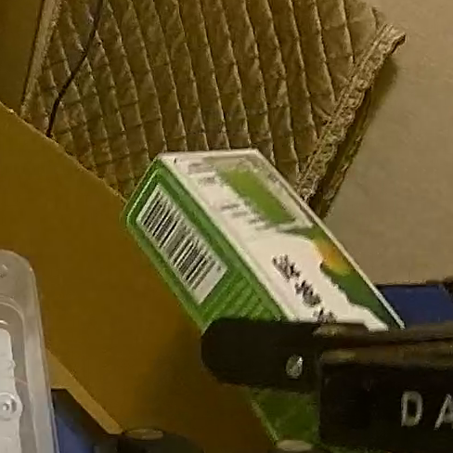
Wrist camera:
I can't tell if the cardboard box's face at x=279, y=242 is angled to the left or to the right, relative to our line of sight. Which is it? Right
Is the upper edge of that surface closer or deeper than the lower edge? Deeper
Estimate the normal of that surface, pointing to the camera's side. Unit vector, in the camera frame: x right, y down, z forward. (0.49, -0.70, -0.52)
